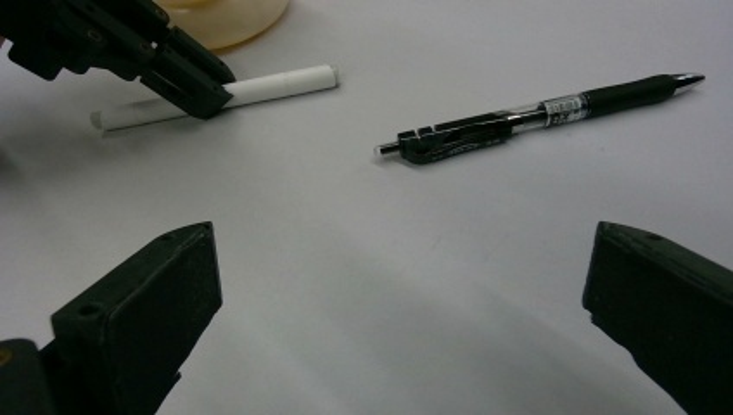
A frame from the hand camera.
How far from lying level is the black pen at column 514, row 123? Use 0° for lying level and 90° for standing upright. 0°.
